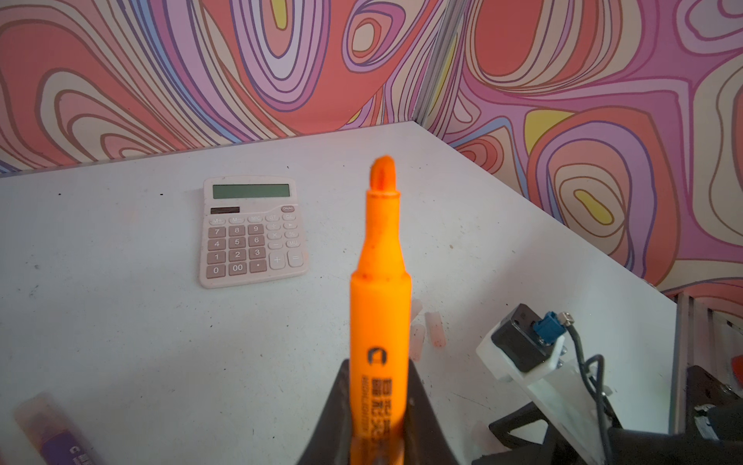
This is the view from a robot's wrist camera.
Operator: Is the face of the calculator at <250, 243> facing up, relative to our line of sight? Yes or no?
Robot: yes
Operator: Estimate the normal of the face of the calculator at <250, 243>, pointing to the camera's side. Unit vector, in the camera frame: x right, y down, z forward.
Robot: [0.27, -0.60, -0.76]
